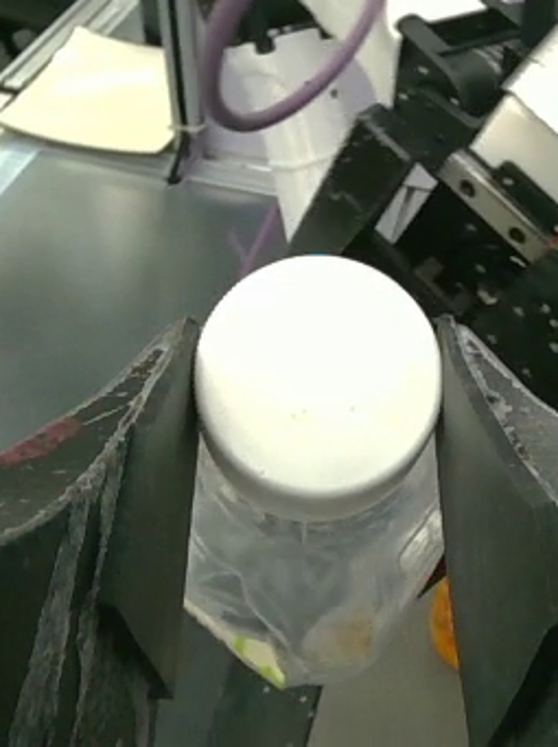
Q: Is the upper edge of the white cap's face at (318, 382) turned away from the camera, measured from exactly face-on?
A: yes
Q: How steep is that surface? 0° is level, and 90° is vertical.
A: 18°
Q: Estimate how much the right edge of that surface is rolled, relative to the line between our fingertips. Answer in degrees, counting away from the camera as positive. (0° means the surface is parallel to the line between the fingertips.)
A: 1
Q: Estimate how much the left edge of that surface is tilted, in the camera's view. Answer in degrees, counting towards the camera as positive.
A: 0
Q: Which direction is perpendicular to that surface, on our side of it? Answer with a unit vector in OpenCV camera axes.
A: [-0.03, -0.33, -0.94]
